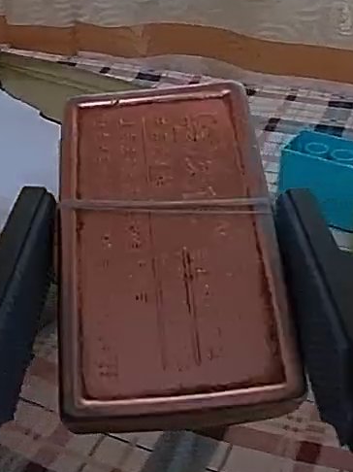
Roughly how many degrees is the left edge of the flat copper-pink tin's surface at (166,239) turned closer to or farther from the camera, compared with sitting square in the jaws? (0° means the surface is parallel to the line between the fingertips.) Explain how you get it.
Normal (right, down, forward): [-0.02, -0.42, -0.91]
Line between the fingertips: [1.00, 0.00, 0.03]
Result: 3° farther.

